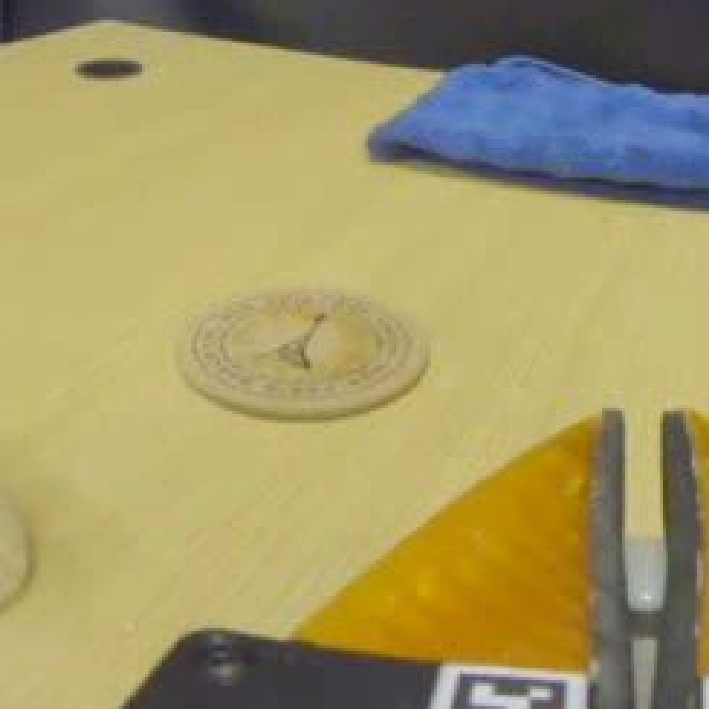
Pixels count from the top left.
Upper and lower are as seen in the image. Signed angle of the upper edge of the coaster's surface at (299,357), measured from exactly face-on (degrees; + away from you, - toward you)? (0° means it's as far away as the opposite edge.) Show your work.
Normal (right, down, forward): (-0.04, -0.83, -0.56)
Result: 56
